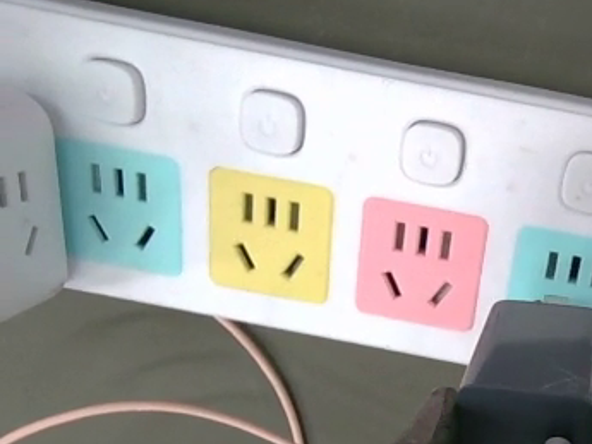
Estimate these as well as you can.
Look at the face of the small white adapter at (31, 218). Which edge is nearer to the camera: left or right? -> the left edge
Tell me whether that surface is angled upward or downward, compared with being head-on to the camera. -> downward
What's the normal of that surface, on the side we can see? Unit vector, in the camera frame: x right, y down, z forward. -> (0.93, 0.14, -0.33)
